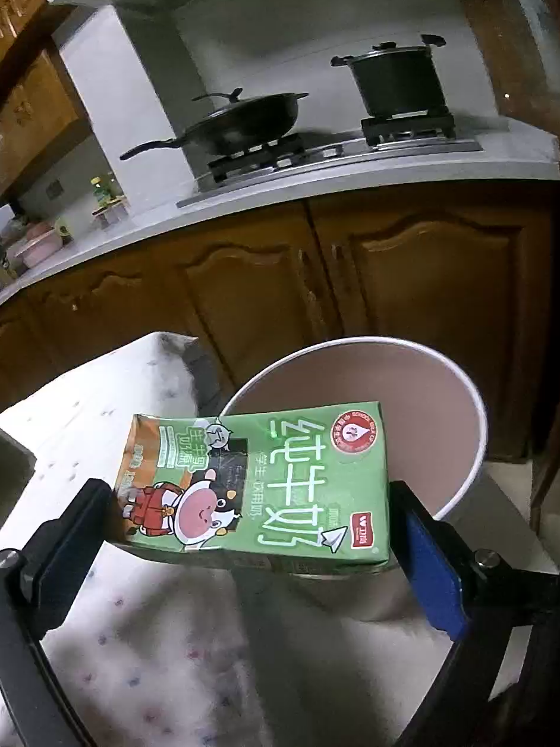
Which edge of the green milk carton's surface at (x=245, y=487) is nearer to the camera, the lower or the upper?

lower

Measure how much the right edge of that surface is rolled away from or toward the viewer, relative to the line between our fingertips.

16 degrees toward

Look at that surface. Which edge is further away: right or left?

left

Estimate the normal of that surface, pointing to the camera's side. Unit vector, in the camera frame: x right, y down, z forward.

(-0.20, -0.62, -0.76)

